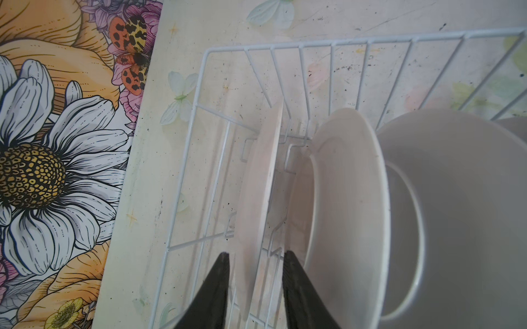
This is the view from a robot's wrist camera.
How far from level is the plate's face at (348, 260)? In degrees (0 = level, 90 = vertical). 50°
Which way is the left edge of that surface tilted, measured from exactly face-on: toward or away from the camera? Away
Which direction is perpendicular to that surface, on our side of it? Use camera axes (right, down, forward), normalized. [-0.93, -0.20, -0.31]
